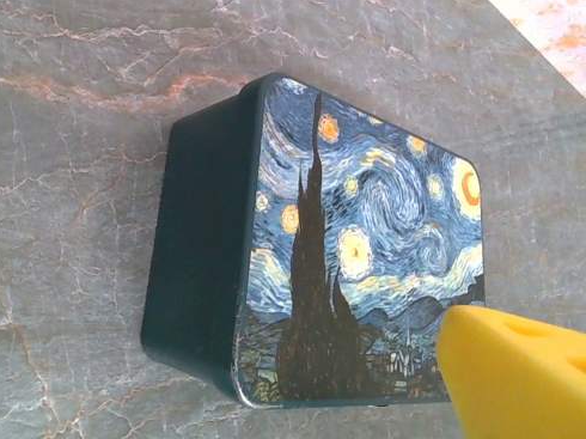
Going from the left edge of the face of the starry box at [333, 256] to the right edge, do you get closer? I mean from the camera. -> nope
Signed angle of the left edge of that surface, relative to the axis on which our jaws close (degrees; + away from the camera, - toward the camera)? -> -35
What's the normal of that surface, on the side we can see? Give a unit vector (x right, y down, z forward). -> x=0.70, y=-0.06, z=-0.71
